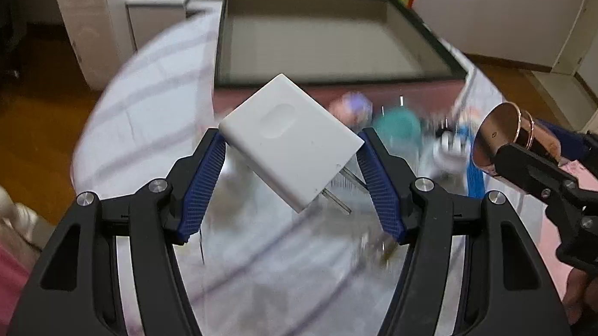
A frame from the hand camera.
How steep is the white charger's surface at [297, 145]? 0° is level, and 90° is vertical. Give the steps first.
Normal (right, down, forward): [0.07, -0.26, -0.96]
Up: [0.15, -0.49, -0.86]
Result: 15 deg
